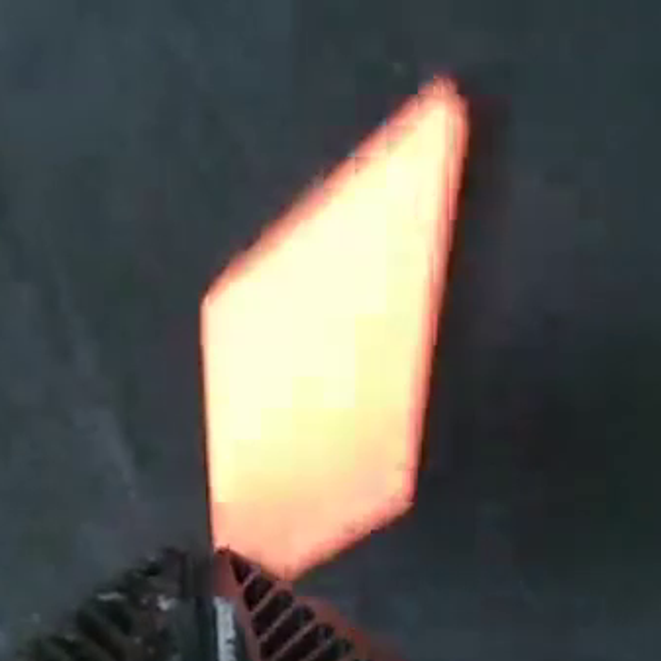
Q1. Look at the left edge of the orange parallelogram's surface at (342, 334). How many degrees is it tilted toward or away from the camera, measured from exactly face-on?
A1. 1 deg away

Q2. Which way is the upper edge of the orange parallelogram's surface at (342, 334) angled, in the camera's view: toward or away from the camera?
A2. toward

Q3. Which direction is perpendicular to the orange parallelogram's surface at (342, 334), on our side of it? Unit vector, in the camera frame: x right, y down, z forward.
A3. [-0.03, 0.45, -0.89]

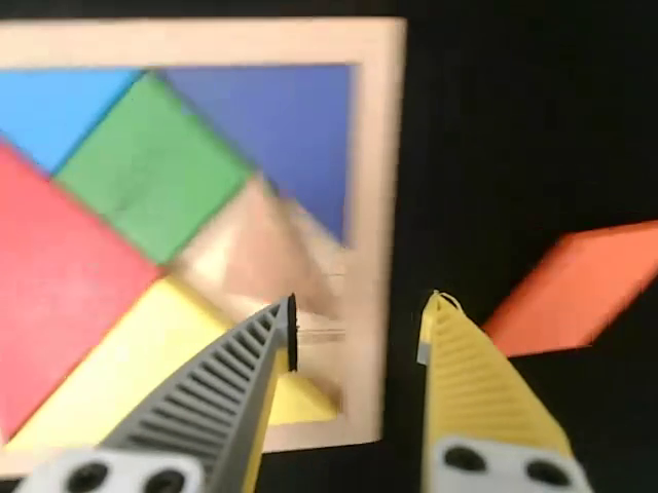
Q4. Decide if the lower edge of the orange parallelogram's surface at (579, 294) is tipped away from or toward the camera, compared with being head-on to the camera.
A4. away

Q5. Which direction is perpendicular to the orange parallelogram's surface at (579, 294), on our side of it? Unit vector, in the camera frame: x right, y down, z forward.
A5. [0.09, 0.28, -0.96]

